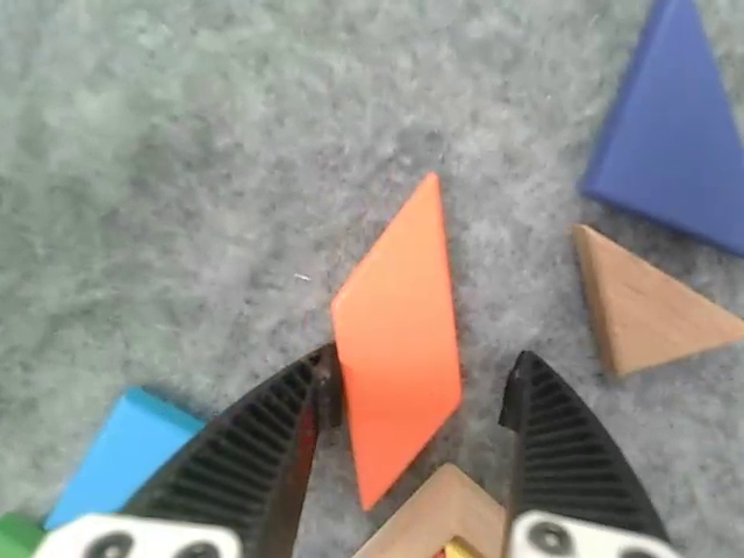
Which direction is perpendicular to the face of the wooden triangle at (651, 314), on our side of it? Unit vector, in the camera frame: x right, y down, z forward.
[0.02, 0.13, -0.99]

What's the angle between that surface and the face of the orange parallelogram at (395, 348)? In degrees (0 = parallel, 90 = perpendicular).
2°

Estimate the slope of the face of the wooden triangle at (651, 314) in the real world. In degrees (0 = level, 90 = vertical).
3°

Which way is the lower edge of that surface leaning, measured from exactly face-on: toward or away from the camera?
away

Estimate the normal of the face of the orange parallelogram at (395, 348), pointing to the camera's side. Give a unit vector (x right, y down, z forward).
[0.05, 0.12, -0.99]

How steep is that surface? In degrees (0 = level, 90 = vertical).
2°

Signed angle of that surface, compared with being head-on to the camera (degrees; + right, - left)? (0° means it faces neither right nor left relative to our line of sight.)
6

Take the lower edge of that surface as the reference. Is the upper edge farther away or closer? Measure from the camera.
closer

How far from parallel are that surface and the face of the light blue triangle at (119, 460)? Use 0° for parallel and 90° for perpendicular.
2°

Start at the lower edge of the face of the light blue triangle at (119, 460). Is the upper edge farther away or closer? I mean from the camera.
closer

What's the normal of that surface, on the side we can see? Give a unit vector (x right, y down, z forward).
[0.08, 0.11, -0.99]

